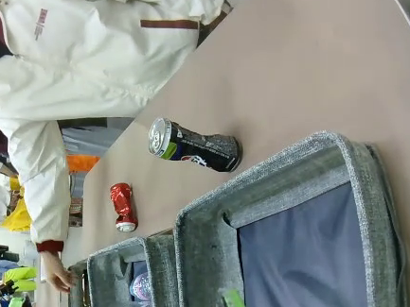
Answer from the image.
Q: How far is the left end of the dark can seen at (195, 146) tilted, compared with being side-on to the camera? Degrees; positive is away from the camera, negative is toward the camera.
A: -27
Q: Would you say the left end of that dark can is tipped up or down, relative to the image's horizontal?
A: Up.
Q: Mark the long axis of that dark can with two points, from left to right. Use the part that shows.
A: (148, 135) and (241, 158)
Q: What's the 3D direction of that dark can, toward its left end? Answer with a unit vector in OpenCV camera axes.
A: [-0.85, -0.21, -0.48]
